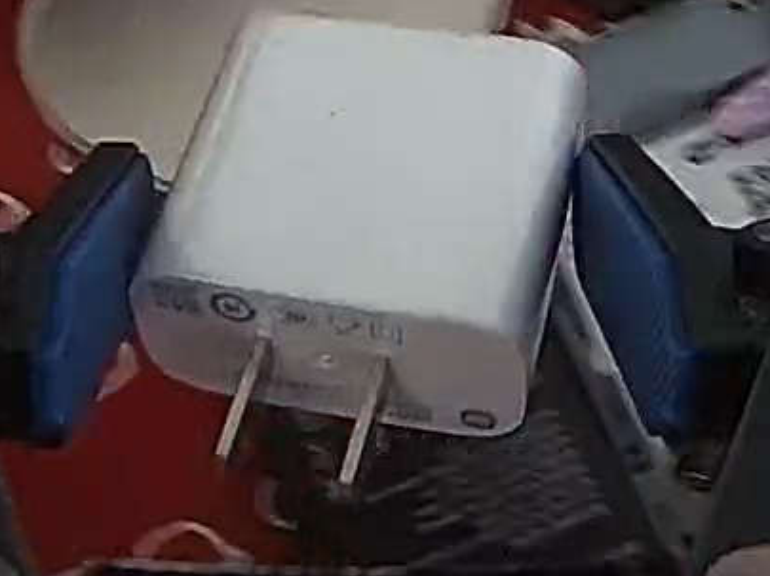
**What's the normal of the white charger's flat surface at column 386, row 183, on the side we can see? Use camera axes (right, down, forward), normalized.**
x=-0.04, y=-0.52, z=-0.85

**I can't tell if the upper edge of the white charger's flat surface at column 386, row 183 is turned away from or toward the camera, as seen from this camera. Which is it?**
Away.

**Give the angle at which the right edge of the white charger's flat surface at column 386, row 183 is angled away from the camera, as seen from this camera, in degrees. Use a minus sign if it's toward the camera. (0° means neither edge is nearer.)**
-2

